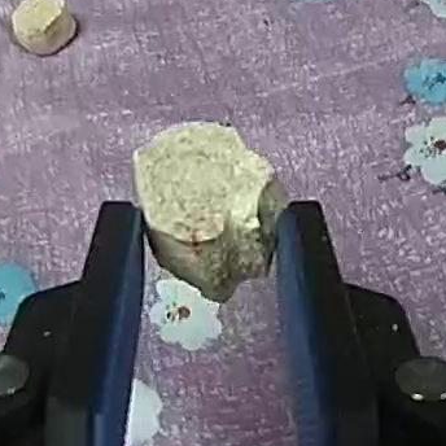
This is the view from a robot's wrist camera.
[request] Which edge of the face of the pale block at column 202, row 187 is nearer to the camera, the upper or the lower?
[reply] Lower
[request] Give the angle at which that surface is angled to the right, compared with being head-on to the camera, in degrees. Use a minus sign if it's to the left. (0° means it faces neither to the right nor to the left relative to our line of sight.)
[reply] -8
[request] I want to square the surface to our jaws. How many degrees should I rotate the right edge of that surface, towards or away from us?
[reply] Turn it away from us by 8 deg
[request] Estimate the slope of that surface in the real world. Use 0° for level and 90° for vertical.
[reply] 16 deg
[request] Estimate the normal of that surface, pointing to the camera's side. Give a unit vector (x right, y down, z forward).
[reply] [-0.11, -0.39, -0.91]
